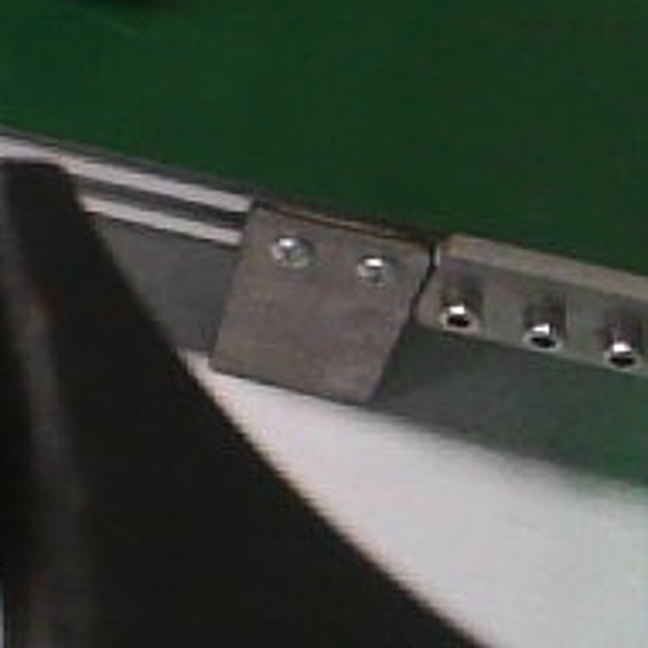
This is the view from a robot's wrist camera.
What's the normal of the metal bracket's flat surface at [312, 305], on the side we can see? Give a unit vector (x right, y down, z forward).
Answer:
x=-0.13, y=0.88, z=-0.46
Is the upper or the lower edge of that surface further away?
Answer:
The lower edge.
